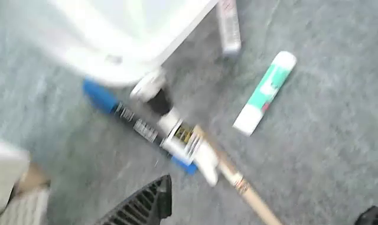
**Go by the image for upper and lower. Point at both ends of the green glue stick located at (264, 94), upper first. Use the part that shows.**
(289, 52) and (240, 131)

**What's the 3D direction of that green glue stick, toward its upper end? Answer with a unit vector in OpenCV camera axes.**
[0.53, -0.83, 0.14]

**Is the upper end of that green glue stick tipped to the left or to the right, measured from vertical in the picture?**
to the right

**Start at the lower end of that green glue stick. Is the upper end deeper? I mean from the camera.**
yep

